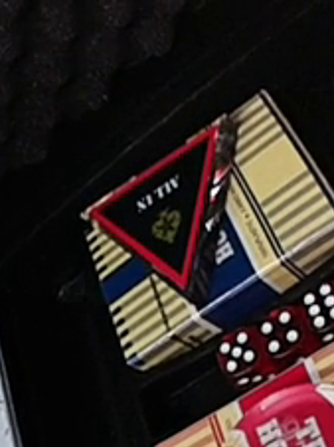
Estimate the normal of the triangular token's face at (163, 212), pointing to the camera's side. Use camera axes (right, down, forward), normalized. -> [-0.58, -0.41, -0.70]
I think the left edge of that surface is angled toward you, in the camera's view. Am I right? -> no
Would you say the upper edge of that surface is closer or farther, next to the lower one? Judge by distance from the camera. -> farther
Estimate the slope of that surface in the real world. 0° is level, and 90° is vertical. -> 0°
